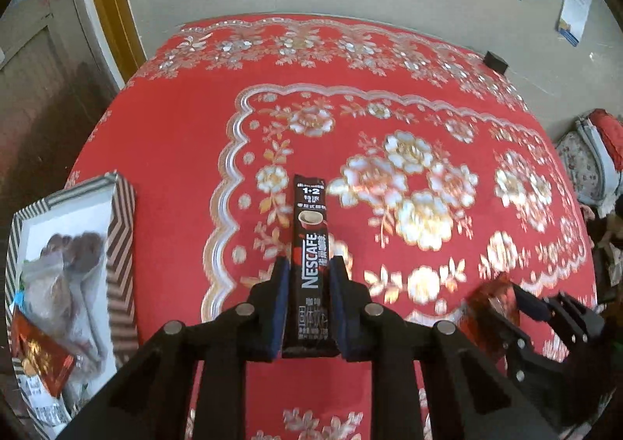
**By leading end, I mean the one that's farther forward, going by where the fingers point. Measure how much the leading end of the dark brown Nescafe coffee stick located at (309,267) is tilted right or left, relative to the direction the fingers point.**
right by 1°

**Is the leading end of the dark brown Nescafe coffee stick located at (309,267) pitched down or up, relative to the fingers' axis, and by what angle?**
up by 35°

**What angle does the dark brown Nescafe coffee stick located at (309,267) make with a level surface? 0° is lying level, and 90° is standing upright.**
12°

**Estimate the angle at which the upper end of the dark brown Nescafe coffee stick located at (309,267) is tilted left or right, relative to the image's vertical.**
right by 1°

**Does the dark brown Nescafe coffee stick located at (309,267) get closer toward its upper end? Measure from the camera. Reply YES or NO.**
NO

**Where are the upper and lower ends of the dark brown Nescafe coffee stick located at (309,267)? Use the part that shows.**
(310,174) and (308,358)

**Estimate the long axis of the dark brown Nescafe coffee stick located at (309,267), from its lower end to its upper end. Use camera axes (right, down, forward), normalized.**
x=0.00, y=-0.82, z=0.57

